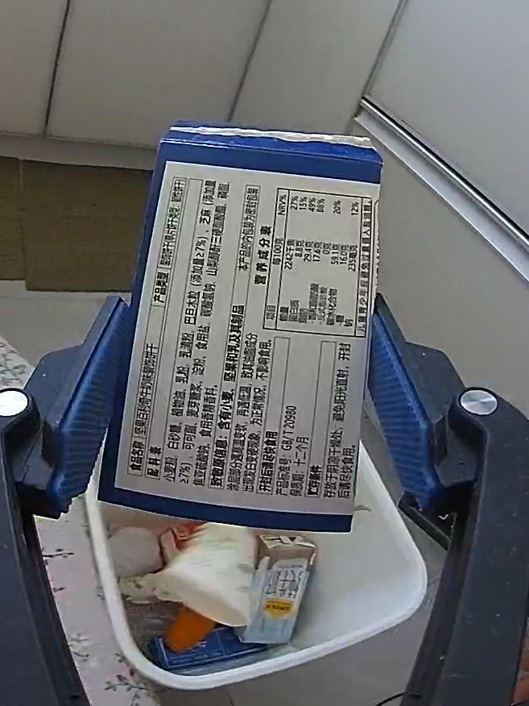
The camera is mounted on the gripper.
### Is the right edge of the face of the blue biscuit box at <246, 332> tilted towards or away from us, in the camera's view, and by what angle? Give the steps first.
Normal (right, down, forward): x=0.05, y=-0.02, z=-1.00
Result: away by 1°

